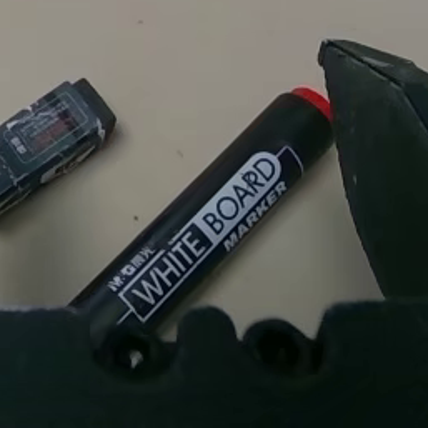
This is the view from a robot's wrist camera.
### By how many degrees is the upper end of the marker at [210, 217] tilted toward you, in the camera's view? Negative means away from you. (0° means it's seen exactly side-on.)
-22

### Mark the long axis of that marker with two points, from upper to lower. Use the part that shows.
[325, 99] and [91, 338]

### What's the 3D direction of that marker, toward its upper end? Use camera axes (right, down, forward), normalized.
x=0.66, y=-0.66, z=0.36

